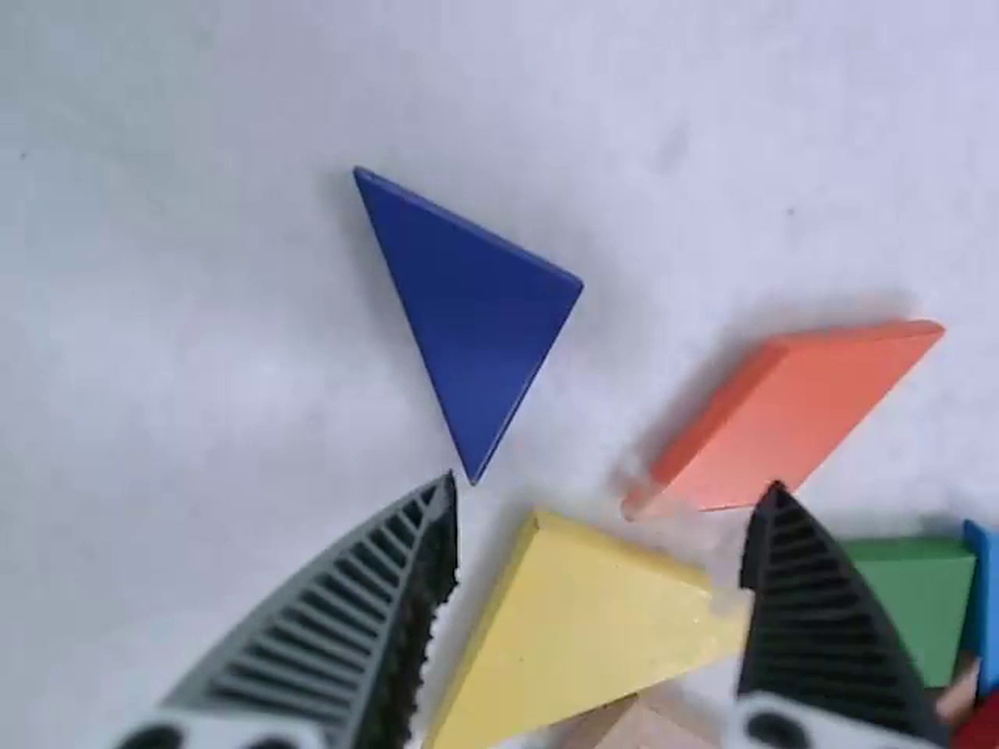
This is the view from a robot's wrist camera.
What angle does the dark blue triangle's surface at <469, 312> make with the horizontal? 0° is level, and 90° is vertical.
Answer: 1 degree
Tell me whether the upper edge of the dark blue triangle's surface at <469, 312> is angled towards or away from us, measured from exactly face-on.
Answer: Towards
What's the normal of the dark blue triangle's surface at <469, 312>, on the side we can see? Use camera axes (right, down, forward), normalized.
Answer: [0.03, 0.27, -0.96]
